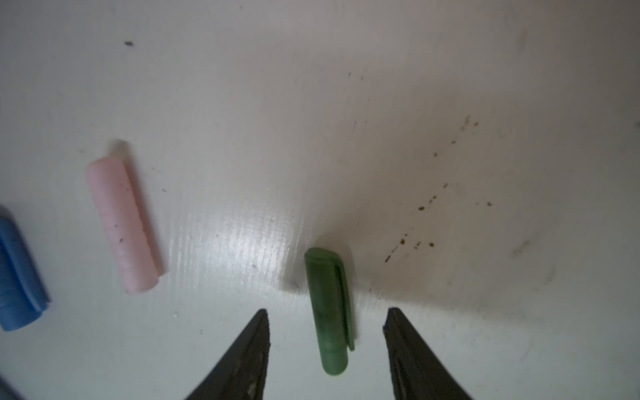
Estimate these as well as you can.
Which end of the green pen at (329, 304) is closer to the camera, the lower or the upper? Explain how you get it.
Ends: lower (338, 374); upper (322, 246)
Axis, upper to lower (right, down, forward): x=0.12, y=0.96, z=0.24
Result: the upper end
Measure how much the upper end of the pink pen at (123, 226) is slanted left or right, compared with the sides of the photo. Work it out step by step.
Ends: upper (101, 157); lower (143, 292)
Result: 17 degrees left
